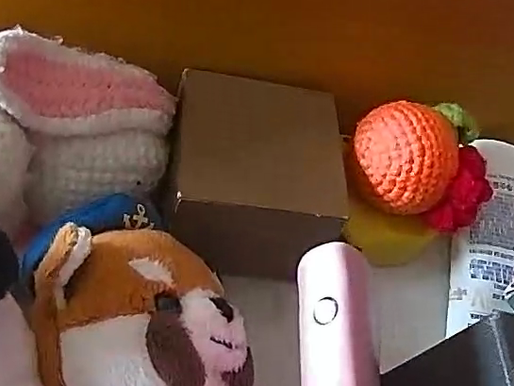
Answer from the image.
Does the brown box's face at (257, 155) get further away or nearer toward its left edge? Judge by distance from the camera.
nearer
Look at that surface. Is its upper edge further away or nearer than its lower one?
further away
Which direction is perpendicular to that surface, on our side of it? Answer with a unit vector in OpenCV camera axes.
x=0.28, y=-0.55, z=-0.79
